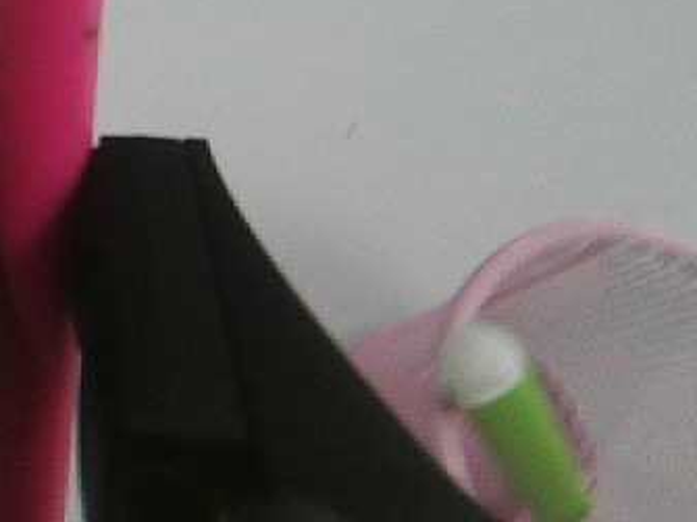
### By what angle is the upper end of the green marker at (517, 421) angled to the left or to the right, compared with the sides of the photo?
to the left by 30 degrees

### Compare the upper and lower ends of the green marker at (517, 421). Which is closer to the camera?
the upper end

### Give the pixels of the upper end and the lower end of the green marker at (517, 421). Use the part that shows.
(463, 327) and (575, 521)

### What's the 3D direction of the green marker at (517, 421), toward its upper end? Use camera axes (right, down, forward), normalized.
(-0.38, -0.64, -0.67)

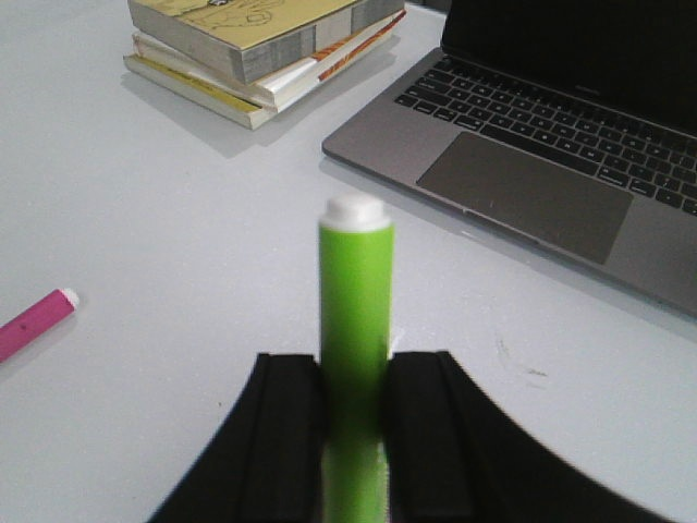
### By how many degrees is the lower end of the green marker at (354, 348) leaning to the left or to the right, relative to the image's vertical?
0 degrees

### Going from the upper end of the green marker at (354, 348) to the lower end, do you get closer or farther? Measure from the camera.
farther

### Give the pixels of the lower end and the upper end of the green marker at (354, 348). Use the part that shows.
(354, 522) and (353, 194)

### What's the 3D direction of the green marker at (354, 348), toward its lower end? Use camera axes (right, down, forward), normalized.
(0.01, 0.92, 0.38)

